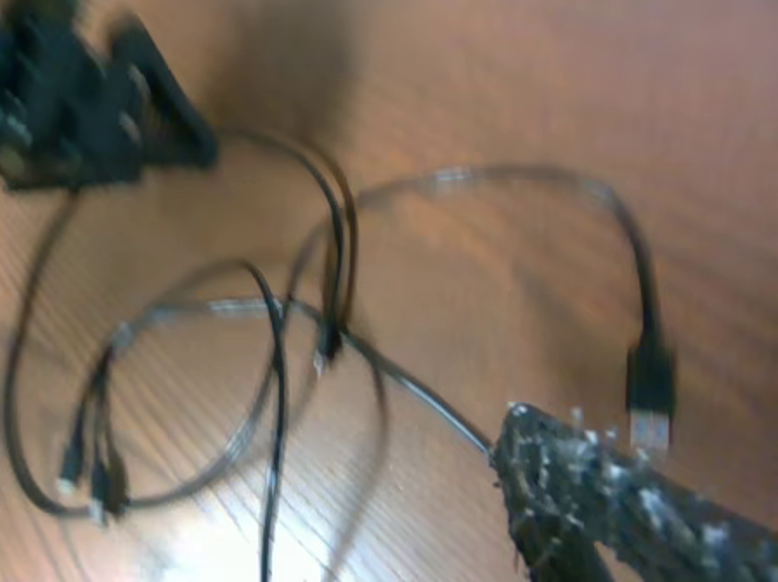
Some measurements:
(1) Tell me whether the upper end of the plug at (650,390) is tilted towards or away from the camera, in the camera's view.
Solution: away from the camera
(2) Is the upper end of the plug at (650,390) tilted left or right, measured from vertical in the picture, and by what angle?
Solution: right by 1 degree
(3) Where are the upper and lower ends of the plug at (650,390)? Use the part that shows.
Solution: (651,332) and (650,450)
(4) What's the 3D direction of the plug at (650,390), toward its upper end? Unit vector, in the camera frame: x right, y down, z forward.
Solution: (0.14, -0.95, 0.29)
